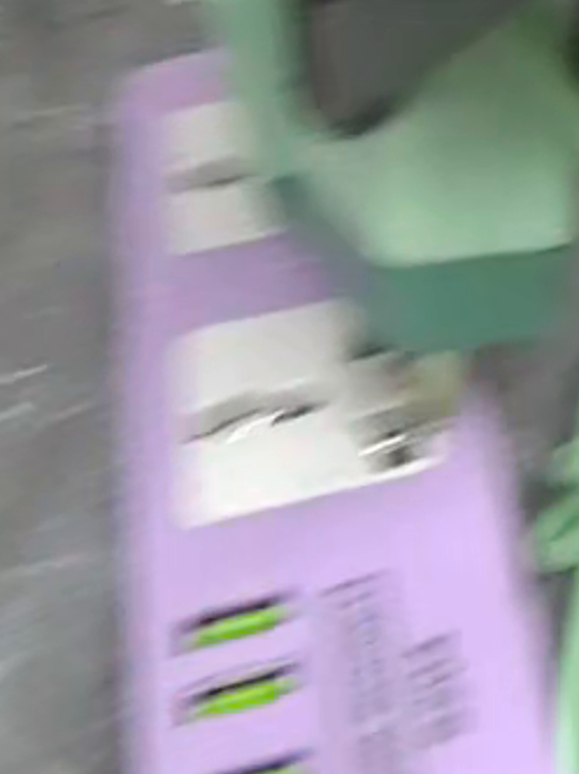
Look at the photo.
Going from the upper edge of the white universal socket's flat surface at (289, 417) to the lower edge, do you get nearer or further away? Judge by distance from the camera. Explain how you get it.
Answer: Normal (right, down, forward): (-0.19, -0.65, -0.74)
Result: nearer
